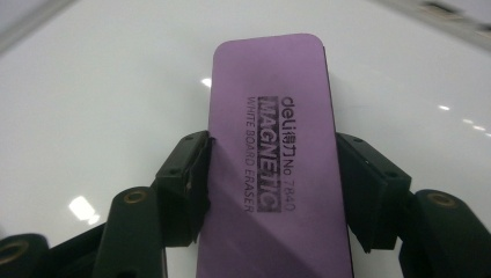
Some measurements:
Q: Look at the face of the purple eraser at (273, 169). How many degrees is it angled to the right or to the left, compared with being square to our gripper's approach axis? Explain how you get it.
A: Normal (right, down, forward): (-0.14, -0.32, -0.94)
Fingers: (-0.01, -0.31, 0.95)
Result: To the left by 11°
